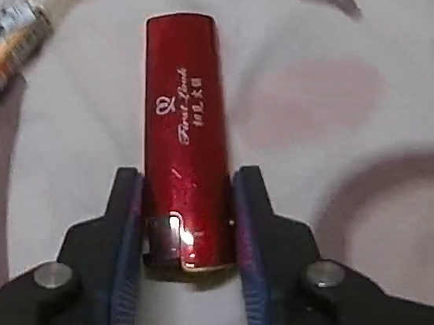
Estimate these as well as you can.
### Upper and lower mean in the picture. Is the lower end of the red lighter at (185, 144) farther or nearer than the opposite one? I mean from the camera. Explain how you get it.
Ends: lower (190, 275); upper (180, 12)
Axis, upper to lower (right, down, forward): x=0.07, y=0.93, z=-0.37
Result: nearer

